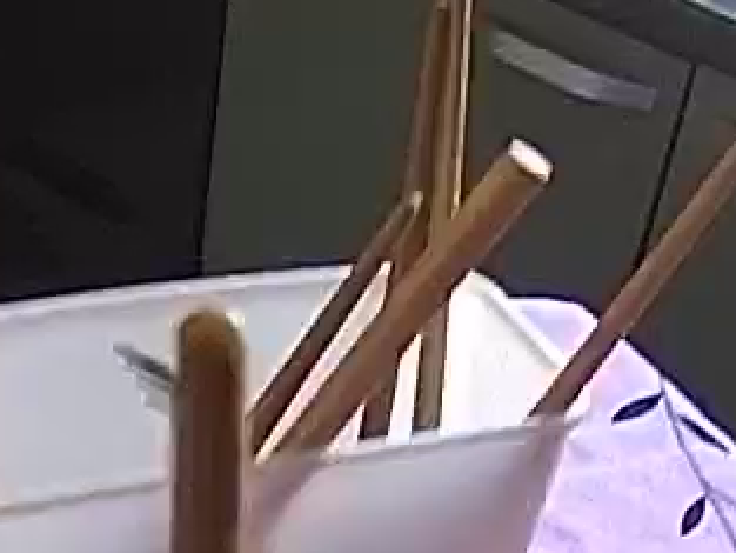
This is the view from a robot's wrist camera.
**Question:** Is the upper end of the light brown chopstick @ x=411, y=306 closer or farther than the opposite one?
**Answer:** Closer.

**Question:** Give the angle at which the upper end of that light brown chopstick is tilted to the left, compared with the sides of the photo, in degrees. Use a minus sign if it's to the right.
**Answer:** -38

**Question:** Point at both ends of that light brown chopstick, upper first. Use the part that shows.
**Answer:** x=534, y=149 and x=288, y=463

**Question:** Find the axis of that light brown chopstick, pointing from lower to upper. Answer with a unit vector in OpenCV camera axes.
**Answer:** x=0.56, y=-0.75, z=-0.36

